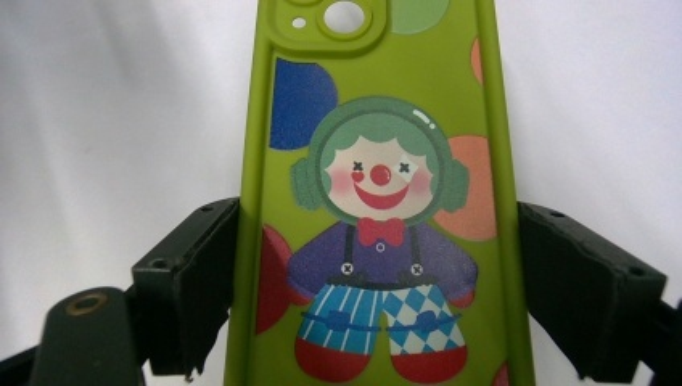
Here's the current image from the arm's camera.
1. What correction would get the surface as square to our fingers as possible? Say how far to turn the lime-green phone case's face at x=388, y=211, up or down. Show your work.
Normal (right, down, forward): (-0.01, -0.26, -0.96)
Fingers: (0.00, -0.31, 0.95)
Result: Turn it down by 33°
